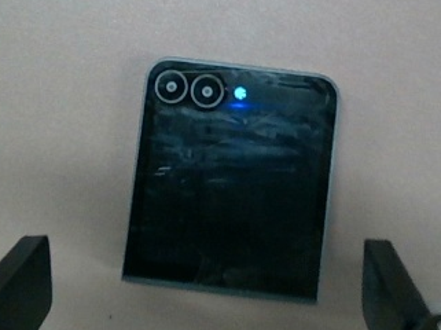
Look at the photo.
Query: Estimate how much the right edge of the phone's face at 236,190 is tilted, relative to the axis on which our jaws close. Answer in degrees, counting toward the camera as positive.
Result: 0
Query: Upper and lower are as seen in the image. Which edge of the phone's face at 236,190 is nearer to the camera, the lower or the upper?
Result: Upper
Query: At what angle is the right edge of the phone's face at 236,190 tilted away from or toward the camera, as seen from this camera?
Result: Toward by 1°
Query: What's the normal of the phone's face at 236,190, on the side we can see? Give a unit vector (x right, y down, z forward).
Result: (-0.04, 0.12, -0.99)
